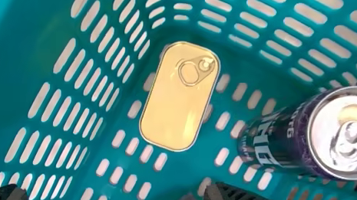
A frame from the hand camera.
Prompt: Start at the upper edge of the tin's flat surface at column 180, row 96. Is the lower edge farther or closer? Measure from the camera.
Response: closer

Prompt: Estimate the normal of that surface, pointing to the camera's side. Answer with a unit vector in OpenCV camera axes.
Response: (0.05, -0.21, -0.98)

